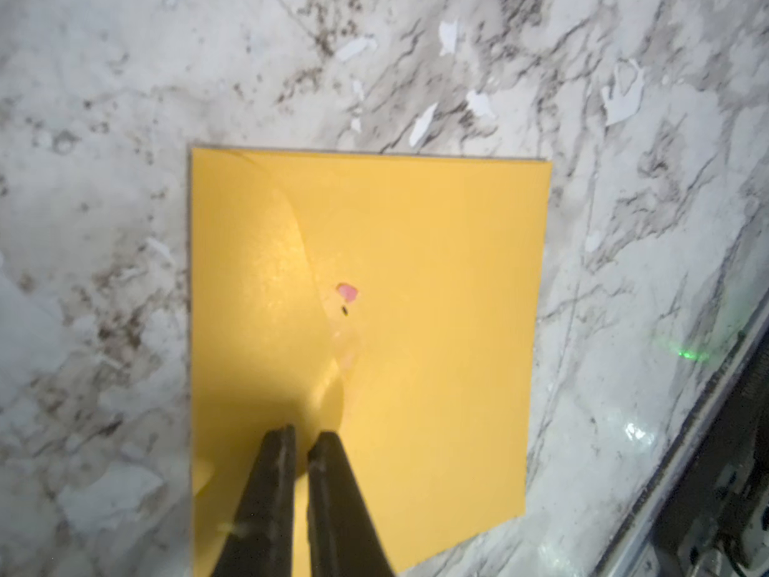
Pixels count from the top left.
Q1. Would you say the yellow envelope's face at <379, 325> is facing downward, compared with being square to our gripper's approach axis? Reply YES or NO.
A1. NO

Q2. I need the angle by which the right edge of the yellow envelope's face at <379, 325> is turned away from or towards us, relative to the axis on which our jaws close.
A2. away from us by 27 degrees

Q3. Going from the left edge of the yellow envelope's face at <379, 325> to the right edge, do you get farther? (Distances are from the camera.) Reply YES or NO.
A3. YES

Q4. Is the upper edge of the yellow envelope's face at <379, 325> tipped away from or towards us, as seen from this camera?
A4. towards us

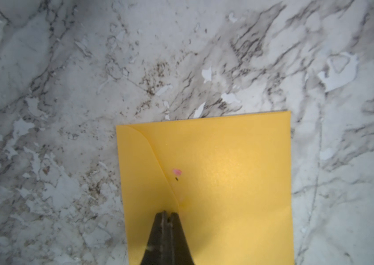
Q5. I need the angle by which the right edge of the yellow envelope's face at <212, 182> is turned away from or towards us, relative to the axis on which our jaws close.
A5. 0 degrees

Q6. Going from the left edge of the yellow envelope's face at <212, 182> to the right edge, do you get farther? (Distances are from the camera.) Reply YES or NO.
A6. YES

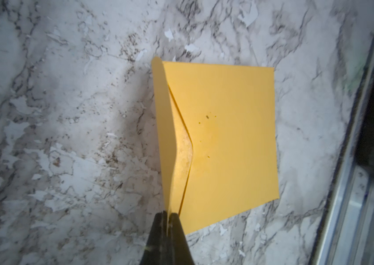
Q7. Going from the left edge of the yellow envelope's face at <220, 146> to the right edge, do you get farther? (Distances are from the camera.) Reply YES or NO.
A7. YES

